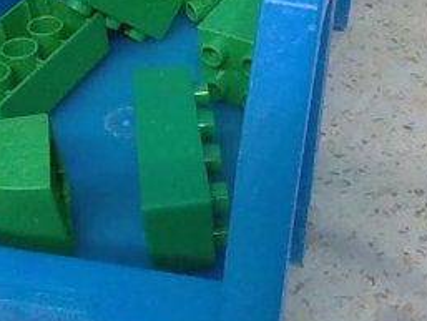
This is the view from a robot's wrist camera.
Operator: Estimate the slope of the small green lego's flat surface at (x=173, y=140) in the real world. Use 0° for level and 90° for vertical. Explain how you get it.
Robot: Normal (right, down, forward): (-0.05, -0.70, -0.71)
Up: (-0.04, -0.71, -0.70)
Result: 1 degree
